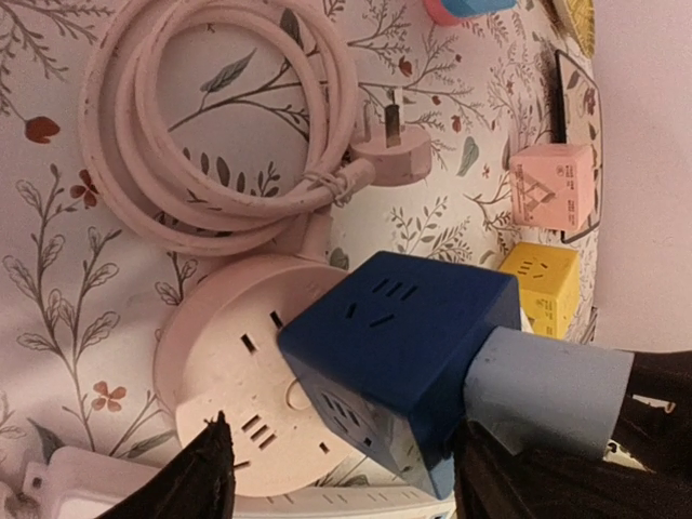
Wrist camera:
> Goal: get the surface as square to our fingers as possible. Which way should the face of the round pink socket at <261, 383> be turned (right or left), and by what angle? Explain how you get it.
Normal (right, down, forward): [0.64, 0.15, -0.76]
Fingers: [0.00, -0.44, 0.90]
Result: turn it left by 40°
